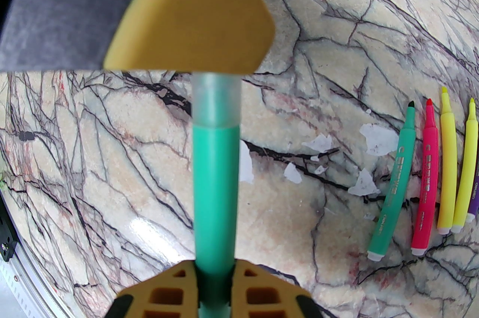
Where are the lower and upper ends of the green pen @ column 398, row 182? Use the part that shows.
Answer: column 372, row 260 and column 411, row 101
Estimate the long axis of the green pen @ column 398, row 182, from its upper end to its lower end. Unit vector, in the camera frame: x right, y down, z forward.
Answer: [-0.35, 0.93, -0.09]
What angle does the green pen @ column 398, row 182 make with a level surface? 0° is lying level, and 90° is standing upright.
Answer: 0 degrees.
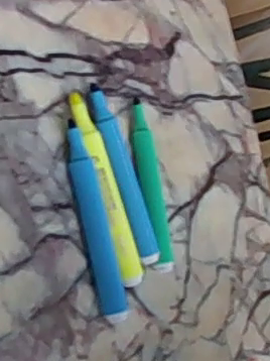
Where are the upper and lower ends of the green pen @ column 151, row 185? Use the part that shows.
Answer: column 133, row 100 and column 169, row 269
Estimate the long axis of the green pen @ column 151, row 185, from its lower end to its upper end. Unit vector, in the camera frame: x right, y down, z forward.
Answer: [-0.20, -0.96, 0.17]
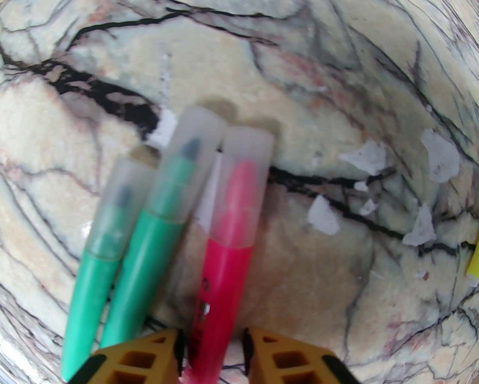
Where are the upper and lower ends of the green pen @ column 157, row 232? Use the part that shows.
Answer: column 209, row 110 and column 114, row 352
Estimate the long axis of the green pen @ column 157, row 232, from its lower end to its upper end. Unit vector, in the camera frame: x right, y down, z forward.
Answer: [0.38, -0.92, 0.09]
